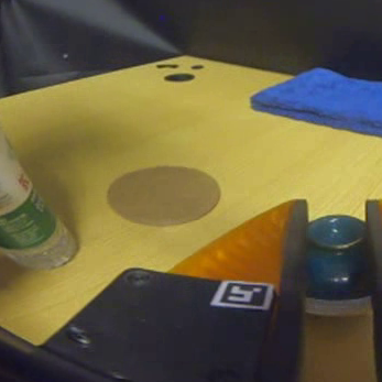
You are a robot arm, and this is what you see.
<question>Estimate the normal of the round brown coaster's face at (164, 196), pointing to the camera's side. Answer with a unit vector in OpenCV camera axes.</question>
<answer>x=-0.14, y=-0.80, z=-0.59</answer>
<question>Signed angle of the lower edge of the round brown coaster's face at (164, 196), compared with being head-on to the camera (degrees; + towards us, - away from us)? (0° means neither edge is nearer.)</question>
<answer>53</answer>
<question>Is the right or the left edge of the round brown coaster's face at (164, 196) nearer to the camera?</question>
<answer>Right.</answer>
